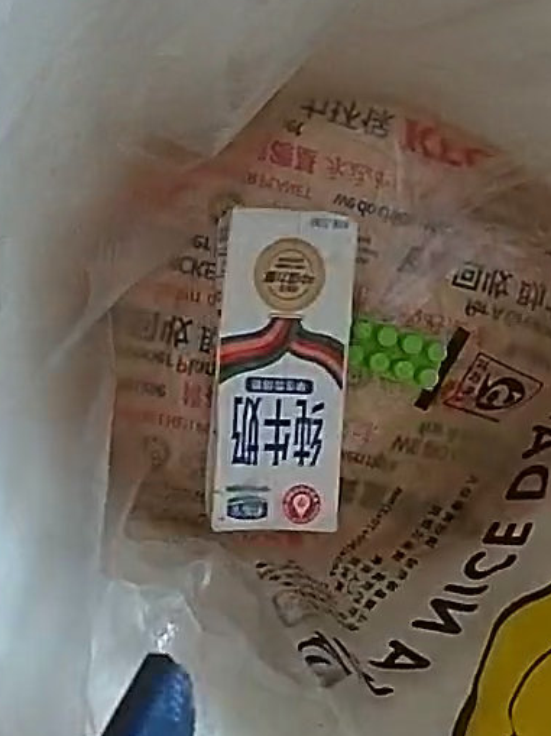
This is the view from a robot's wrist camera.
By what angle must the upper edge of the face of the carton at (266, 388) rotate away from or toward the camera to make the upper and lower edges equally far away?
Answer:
Turn it away from the camera by 6°
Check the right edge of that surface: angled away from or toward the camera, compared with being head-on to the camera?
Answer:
Away from the camera
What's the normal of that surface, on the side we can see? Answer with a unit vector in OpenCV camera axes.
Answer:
(0.18, 0.08, -0.98)
